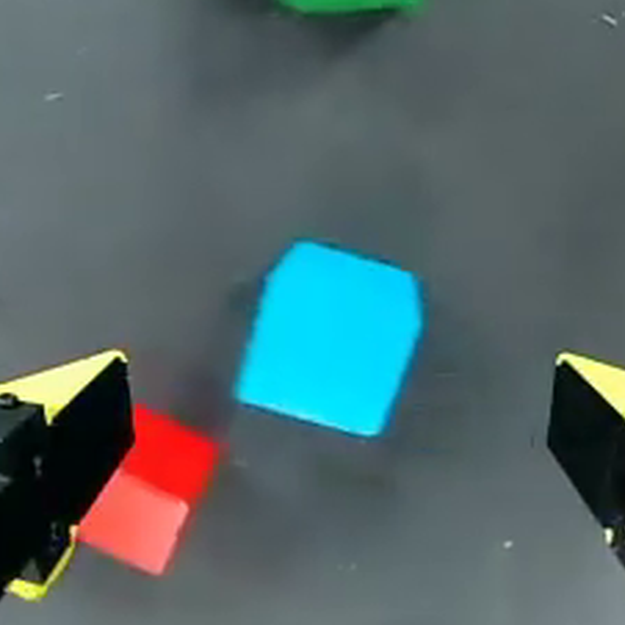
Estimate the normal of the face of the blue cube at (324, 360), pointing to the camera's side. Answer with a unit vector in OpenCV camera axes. (-0.12, 0.28, -0.95)
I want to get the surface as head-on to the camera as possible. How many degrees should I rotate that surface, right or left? Turn it right by 6°
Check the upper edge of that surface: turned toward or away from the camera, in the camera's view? Toward the camera
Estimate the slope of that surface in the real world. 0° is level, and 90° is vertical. 2°
